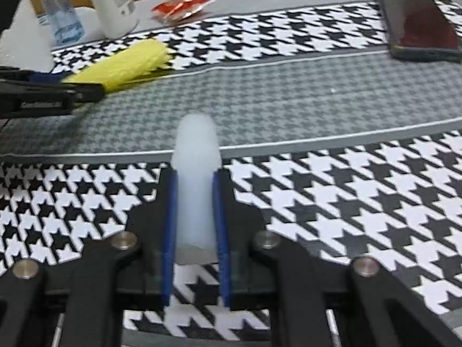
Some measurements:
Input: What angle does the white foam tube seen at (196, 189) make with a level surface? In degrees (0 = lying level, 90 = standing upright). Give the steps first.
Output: Ends: upper (199, 113); lower (193, 264)
Axis, lower to upper (right, down, forward): x=-0.06, y=-0.72, z=0.69
Up: x=-0.16, y=-0.65, z=-0.74
Result: 2 deg.
